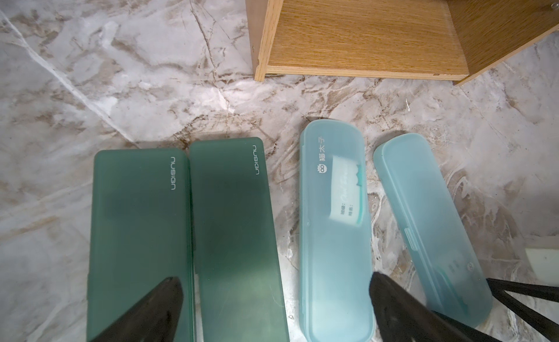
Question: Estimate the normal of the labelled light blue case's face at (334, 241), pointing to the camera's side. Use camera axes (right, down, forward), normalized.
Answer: [0.25, -0.18, -0.95]

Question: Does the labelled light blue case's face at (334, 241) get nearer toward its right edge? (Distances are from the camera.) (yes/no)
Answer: no

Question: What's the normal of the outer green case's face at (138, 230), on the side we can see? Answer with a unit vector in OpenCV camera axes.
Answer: [0.25, -0.22, -0.94]

